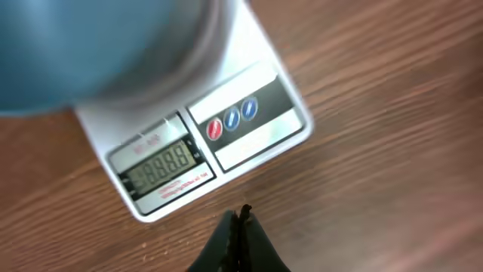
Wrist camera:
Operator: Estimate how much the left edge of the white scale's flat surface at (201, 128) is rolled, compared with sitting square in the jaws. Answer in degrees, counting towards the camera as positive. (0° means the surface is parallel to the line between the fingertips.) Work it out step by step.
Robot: Normal (right, down, forward): (-0.09, 0.09, -0.99)
Line between the fingertips: (1.00, 0.01, 0.00)
Result: -5
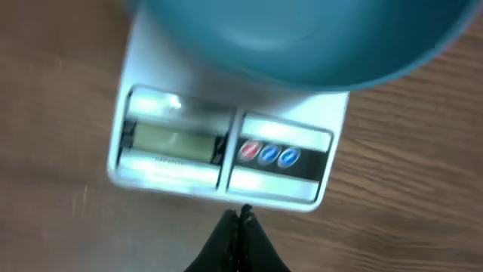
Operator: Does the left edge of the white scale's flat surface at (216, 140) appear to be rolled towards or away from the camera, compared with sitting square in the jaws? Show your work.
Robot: Normal (right, down, forward): (0.14, 0.13, -0.98)
Line between the fingertips: (1.00, 0.01, 0.00)
Result: Towards the camera
